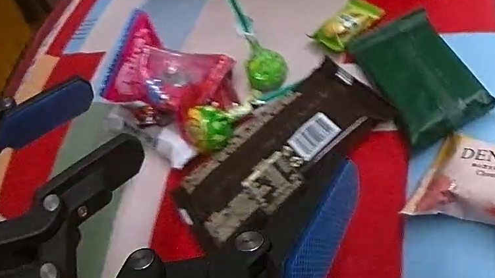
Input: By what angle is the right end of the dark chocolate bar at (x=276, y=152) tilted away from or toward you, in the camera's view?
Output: 0 degrees
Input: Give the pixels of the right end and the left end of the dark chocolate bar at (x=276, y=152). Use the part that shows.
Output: (x=367, y=75) and (x=189, y=230)
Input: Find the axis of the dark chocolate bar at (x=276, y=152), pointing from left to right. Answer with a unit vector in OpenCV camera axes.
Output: [0.77, -0.63, -0.04]
